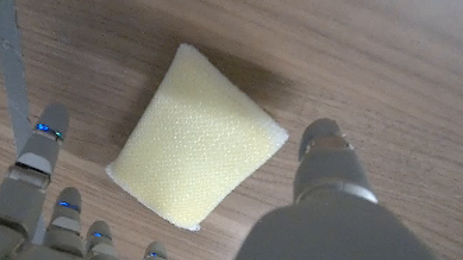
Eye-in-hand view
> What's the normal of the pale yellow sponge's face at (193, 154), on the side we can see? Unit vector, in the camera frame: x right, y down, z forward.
[-0.17, 0.40, -0.90]
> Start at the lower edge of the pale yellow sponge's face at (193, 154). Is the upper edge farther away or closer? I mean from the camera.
closer
